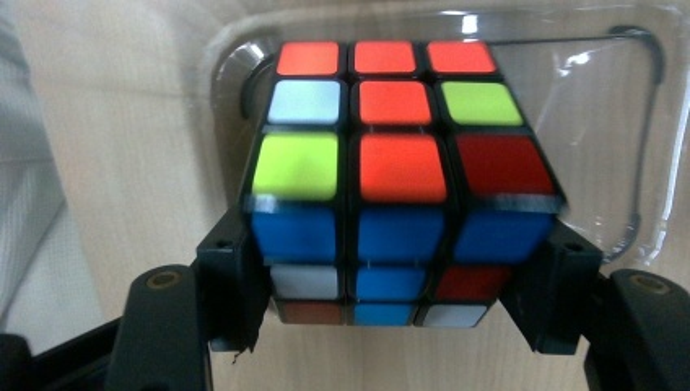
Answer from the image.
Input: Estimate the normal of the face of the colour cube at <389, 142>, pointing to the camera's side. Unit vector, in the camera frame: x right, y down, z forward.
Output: [-0.01, -0.57, -0.82]
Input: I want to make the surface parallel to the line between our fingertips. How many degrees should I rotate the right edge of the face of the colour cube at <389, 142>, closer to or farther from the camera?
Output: turn it farther from the camera by 1°
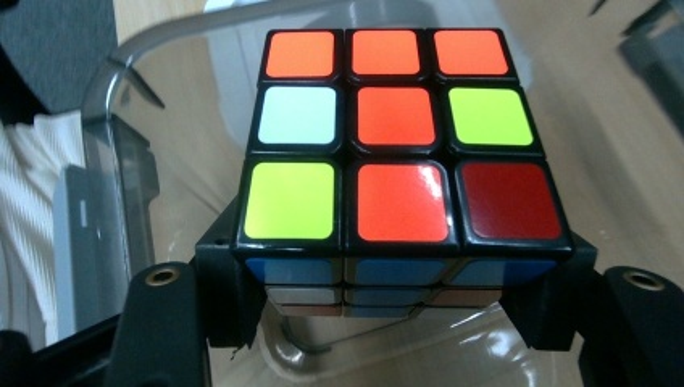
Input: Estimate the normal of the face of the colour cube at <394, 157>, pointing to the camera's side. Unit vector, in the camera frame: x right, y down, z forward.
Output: [0.01, -0.41, -0.91]
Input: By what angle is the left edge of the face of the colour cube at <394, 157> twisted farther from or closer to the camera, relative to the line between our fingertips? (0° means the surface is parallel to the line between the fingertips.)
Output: 0°
